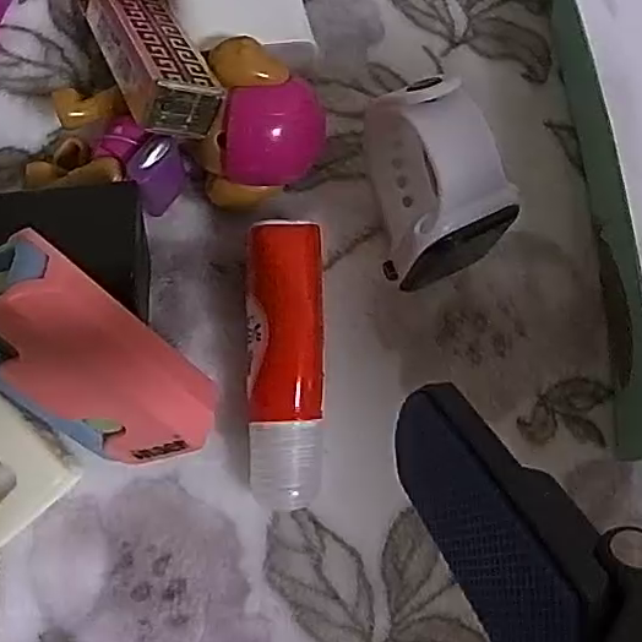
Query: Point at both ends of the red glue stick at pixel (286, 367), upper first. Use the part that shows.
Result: (288, 220) and (279, 514)
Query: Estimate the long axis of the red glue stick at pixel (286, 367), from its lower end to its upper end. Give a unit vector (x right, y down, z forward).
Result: x=0.00, y=-1.00, z=0.00
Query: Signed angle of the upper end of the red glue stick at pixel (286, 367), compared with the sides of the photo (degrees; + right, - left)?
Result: 2
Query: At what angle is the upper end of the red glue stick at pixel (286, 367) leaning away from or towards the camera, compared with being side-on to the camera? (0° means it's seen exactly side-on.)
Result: towards the camera by 4°
